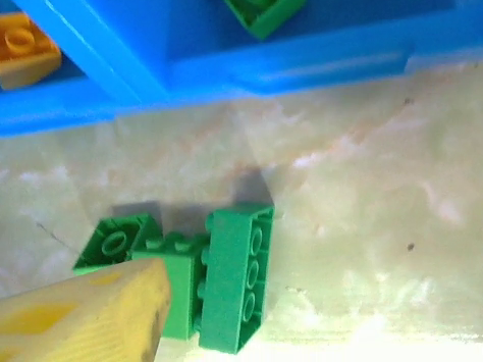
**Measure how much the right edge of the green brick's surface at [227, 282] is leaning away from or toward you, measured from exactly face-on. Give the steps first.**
Normal (right, down, forward): (-0.40, 0.07, -0.92)
Result: 26° toward me.

